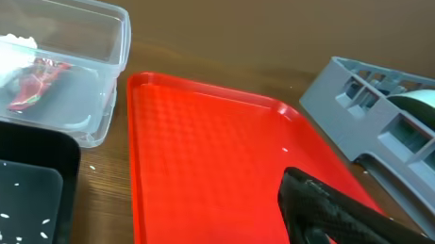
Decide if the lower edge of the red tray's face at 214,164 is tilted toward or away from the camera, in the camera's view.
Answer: toward the camera
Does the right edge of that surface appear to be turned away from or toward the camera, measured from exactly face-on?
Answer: away from the camera
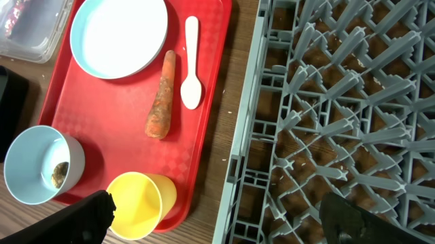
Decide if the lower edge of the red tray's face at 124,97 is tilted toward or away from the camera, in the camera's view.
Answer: toward the camera
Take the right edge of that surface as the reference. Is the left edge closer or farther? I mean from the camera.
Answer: farther
